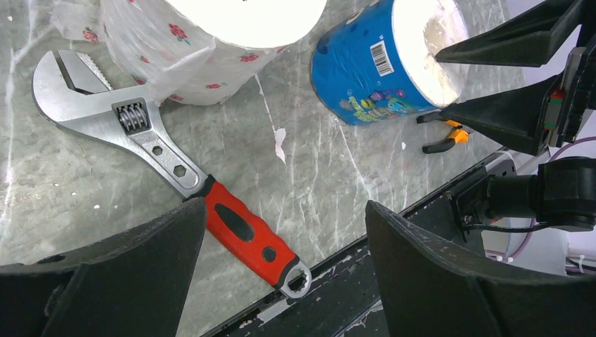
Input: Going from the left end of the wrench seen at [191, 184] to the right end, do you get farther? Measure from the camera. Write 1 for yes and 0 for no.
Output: 1
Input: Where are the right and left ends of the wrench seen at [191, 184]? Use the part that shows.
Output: [308, 290] and [47, 52]
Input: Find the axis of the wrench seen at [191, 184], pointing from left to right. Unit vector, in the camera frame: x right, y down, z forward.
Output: x=0.64, y=0.70, z=0.32
